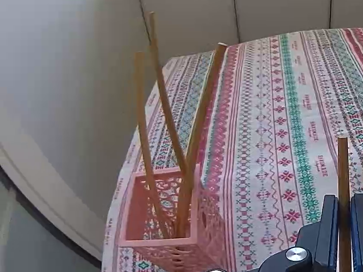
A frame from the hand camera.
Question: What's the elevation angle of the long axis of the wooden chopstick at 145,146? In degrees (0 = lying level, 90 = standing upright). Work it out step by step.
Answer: Ends: lower 166,238; upper 139,51
Axis, upper to lower (right, down, forward): x=0.12, y=0.98, z=0.18
Up: x=-0.35, y=-0.70, z=-0.62
Result: 56 deg

